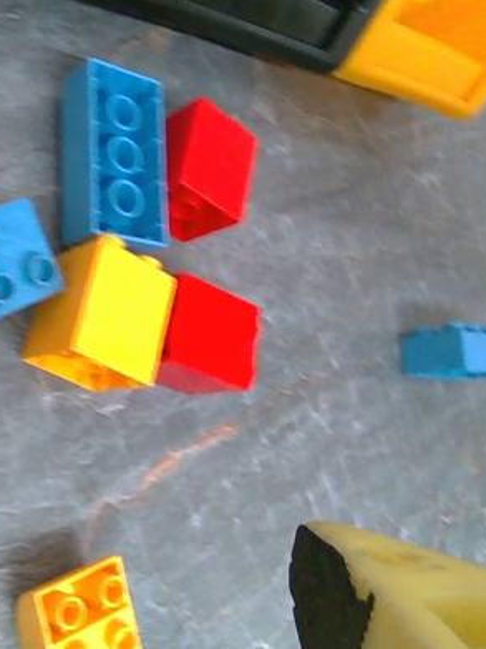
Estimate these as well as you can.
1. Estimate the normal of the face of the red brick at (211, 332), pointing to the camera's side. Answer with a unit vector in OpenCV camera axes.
[0.73, -0.14, -0.66]
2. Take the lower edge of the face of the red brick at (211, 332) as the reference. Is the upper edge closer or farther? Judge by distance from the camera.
farther
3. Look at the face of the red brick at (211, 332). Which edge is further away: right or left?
the right edge
